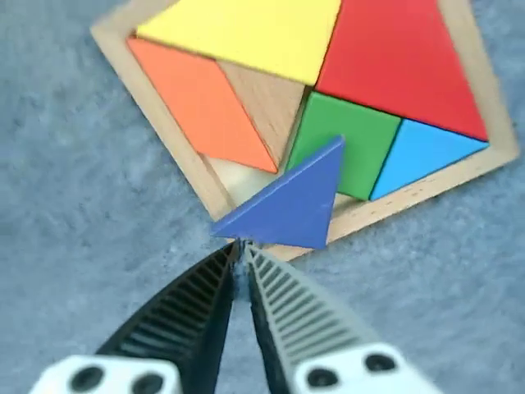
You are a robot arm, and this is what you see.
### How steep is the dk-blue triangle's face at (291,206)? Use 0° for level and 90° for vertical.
4°

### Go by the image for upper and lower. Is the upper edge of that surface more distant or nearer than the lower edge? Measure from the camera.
nearer

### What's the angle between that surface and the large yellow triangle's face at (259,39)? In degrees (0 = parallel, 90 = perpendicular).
5°

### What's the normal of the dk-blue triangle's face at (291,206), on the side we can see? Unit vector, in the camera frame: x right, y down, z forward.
x=-0.04, y=0.39, z=-0.92

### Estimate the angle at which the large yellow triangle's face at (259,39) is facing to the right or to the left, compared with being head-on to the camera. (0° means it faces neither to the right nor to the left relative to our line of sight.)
left by 5°

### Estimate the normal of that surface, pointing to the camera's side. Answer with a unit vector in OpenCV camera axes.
x=-0.08, y=0.31, z=-0.95

